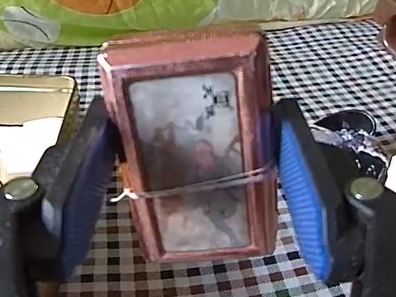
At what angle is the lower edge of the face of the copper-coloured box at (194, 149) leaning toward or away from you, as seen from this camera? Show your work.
Normal (right, down, forward): (0.03, 0.49, -0.87)
Result: 30° away.
